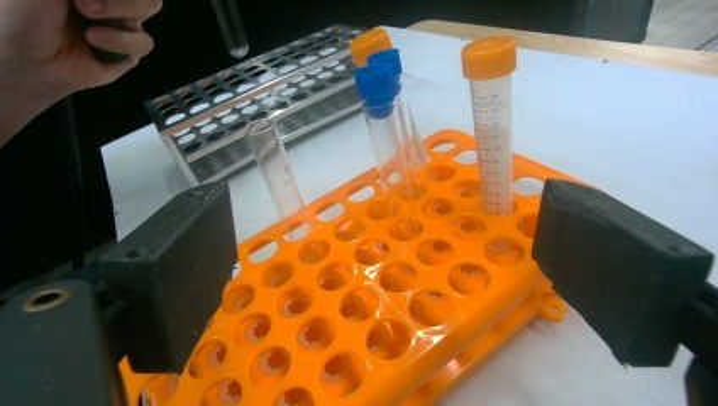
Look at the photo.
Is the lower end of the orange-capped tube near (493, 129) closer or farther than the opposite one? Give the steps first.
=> Ends: lower (497, 214); upper (488, 38)
Axis, upper to lower (right, down, forward): (0.26, 0.76, 0.59)
Result: farther
